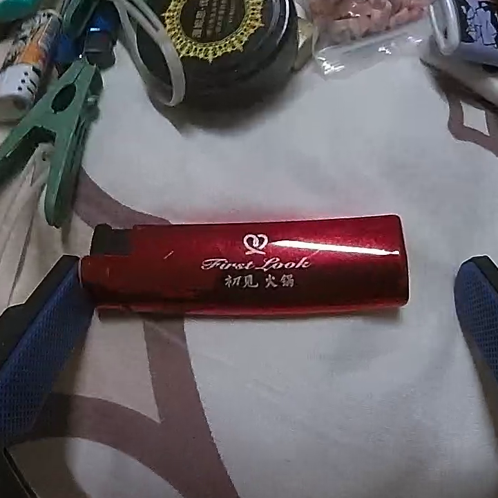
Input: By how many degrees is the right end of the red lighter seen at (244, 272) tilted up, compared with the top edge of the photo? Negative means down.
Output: 4
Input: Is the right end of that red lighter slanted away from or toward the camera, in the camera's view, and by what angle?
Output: 8° toward the camera
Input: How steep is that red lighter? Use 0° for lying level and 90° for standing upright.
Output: 3°
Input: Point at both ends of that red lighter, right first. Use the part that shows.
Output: (407, 255) and (80, 275)
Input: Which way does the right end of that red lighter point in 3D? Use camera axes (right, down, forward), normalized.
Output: x=0.99, y=-0.07, z=-0.10
